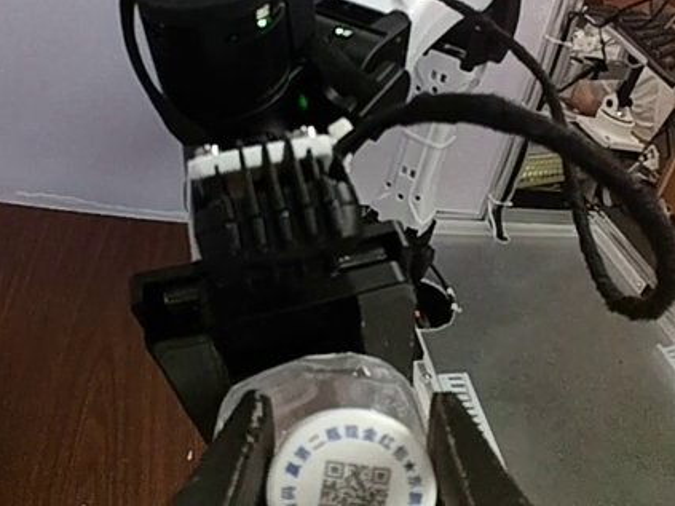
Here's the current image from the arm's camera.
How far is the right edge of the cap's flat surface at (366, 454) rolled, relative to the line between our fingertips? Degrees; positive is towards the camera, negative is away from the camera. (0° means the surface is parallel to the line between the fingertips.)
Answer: -11
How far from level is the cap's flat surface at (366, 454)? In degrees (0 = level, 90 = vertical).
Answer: 39°
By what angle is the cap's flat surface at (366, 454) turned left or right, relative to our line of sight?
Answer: 13° right
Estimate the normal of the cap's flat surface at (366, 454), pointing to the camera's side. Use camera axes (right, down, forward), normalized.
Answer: (0.18, -0.20, -0.96)
